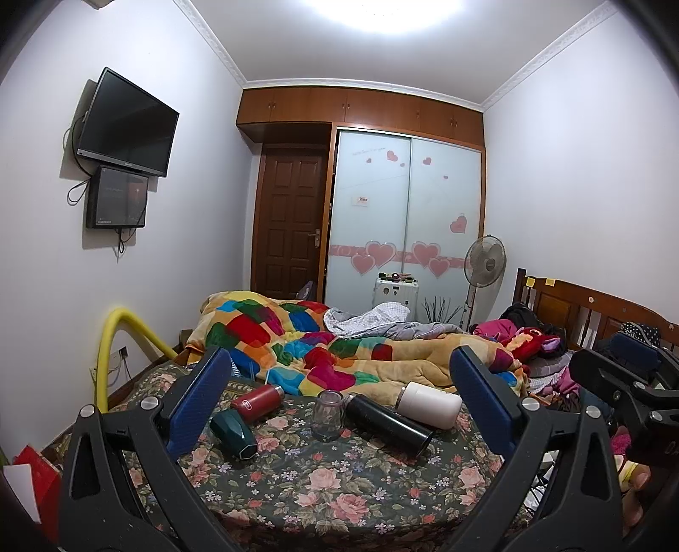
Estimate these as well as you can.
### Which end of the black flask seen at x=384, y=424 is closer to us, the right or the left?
right

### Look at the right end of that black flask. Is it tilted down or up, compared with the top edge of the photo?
down

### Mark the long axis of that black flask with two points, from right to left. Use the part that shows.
x=427, y=447 and x=343, y=400

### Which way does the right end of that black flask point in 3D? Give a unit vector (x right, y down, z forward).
[0.70, 0.18, -0.69]

